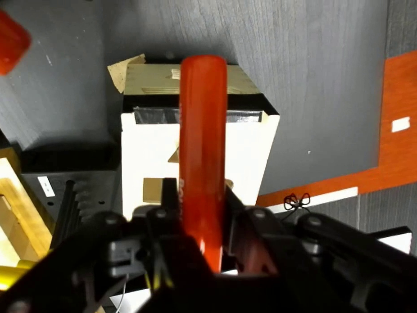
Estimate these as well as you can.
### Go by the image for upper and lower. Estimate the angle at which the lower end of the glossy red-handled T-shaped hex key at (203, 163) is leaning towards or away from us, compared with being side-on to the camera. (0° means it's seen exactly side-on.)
away from us by 4 degrees

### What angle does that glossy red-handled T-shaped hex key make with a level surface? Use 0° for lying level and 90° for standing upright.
30 degrees

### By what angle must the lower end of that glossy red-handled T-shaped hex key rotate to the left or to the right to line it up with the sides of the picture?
0 degrees

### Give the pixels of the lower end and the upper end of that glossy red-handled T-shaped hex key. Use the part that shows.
(204, 272) and (203, 55)

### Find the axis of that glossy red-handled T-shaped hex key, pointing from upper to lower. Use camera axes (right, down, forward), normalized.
[0.01, 1.00, 0.05]

